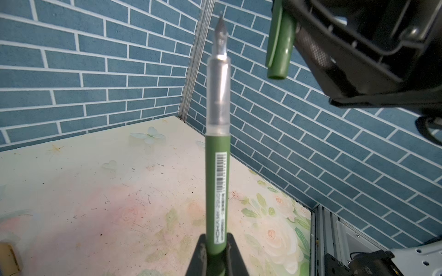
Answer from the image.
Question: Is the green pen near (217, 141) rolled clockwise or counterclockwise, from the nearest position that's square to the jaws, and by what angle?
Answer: 1 degree clockwise.

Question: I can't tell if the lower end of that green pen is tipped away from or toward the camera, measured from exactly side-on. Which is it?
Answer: Away.

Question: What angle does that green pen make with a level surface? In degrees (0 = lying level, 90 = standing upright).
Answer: 61 degrees.

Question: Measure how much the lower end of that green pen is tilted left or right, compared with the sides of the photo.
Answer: 1 degree left.

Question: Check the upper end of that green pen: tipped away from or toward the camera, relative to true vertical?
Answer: Away.

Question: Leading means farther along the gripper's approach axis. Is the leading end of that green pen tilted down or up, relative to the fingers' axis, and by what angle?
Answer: 75 degrees up.

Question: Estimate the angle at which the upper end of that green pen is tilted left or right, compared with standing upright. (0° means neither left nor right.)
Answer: 23 degrees left.

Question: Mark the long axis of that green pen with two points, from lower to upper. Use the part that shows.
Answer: (215, 256) and (219, 16)

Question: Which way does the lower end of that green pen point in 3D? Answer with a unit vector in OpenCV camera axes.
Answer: (-0.02, 0.99, 0.12)

